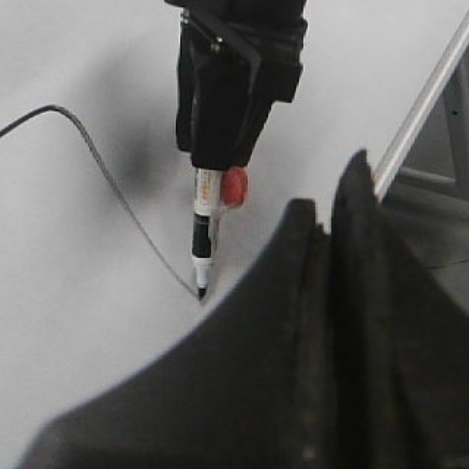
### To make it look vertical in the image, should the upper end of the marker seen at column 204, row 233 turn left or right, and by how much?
Turn it 5° left.

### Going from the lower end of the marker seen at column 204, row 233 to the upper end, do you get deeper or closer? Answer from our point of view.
Closer.

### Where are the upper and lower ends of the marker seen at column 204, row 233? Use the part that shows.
column 209, row 169 and column 198, row 299

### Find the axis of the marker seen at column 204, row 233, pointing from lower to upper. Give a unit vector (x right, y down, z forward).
(0.07, -0.71, -0.71)

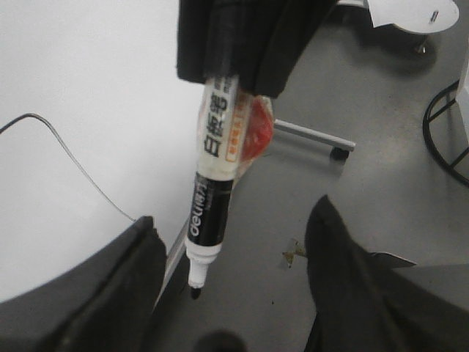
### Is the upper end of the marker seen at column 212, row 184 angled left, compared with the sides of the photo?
No.

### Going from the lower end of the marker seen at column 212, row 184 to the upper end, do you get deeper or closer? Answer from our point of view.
Closer.

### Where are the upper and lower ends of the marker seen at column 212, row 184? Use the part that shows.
column 229, row 75 and column 195, row 298

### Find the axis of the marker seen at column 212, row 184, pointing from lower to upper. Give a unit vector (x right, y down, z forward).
(0.16, -0.90, -0.40)

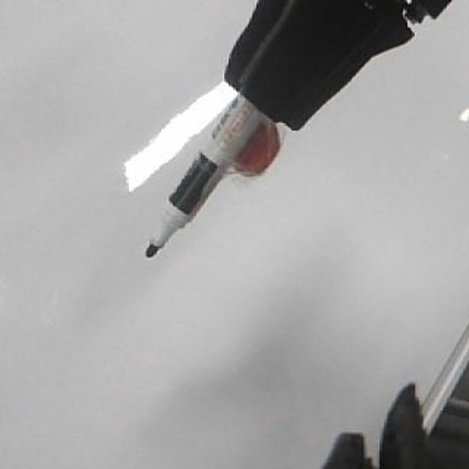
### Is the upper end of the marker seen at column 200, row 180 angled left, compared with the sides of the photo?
No.

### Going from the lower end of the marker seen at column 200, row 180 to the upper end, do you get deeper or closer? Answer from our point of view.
Closer.

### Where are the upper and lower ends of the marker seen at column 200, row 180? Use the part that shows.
column 252, row 104 and column 148, row 257

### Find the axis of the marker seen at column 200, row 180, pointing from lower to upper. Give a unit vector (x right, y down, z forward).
(0.54, -0.76, -0.37)

